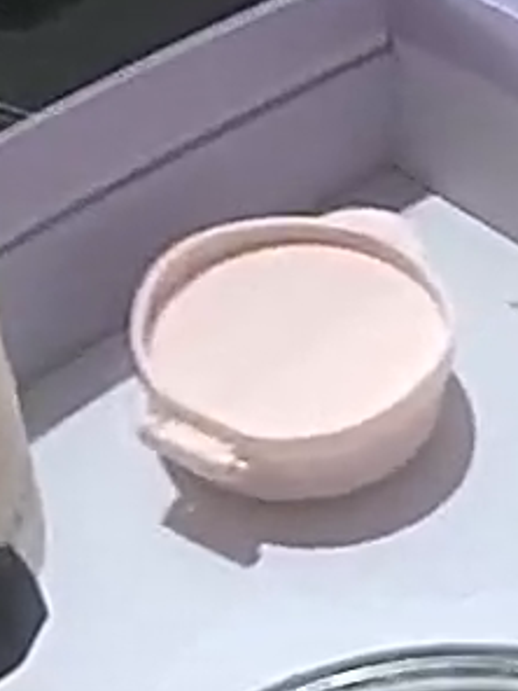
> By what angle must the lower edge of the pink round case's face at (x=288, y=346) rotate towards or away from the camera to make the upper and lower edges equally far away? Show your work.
Normal (right, down, forward): (-0.06, -0.72, -0.69)
Result: Turn it away from the camera by 46°.
